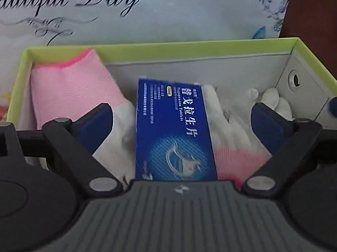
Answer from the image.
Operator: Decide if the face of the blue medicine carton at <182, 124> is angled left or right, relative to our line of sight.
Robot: right
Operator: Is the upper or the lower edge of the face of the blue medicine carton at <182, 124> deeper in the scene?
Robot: upper
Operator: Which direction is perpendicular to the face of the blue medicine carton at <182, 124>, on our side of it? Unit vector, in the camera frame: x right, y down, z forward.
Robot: x=0.14, y=-0.63, z=-0.76
